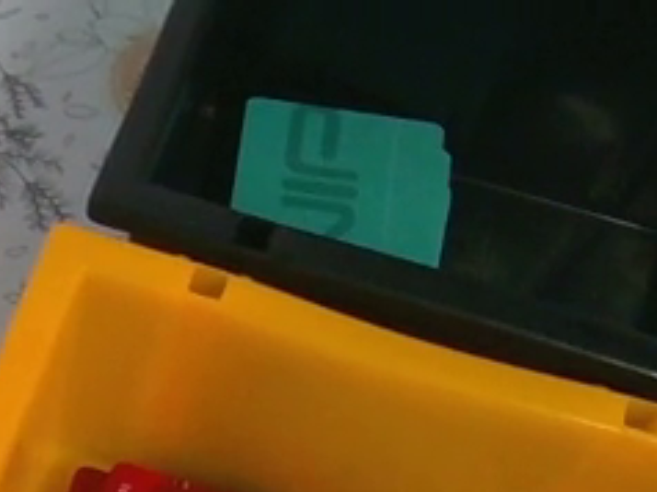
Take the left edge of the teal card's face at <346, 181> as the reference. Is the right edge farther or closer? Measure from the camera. Farther
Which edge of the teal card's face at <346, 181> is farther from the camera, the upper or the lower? Upper
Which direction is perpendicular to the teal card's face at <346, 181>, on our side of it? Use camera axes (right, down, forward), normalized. [0.28, -0.58, -0.77]
